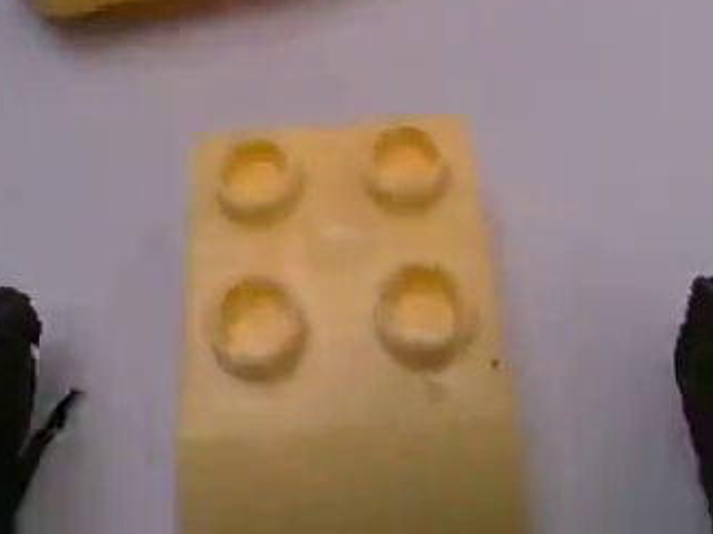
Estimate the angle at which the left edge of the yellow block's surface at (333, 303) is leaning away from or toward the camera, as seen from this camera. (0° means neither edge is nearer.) 1° away
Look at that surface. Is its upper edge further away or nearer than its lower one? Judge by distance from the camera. further away
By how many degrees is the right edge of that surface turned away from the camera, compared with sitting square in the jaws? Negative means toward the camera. 1
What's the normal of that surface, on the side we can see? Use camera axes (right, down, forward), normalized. x=0.00, y=-0.38, z=-0.93
